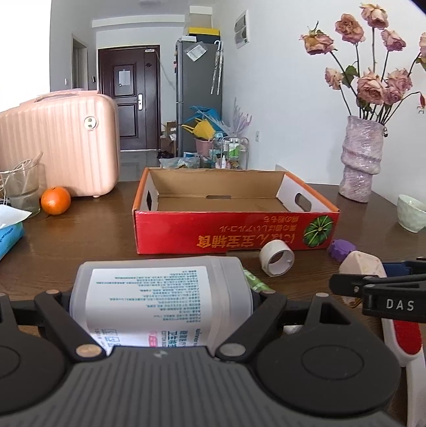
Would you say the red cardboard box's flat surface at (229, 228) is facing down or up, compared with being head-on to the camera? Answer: Down.
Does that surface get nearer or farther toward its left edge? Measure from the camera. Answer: Nearer.
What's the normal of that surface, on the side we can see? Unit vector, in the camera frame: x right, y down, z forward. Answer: (0.17, 0.48, -0.86)
